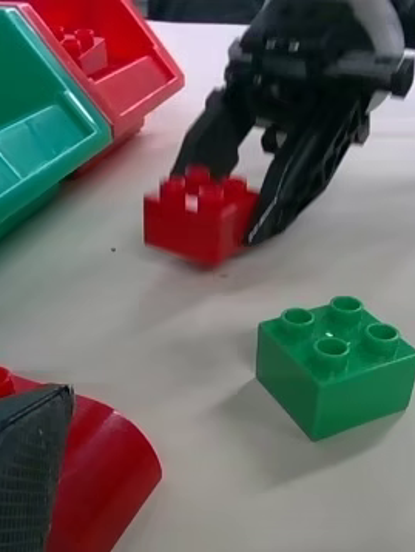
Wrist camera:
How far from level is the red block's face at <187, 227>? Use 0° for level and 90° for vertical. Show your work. Normal (right, down, forward): (-0.54, 0.28, -0.79)
Up: (-0.01, -0.88, -0.47)
Result: 83°.
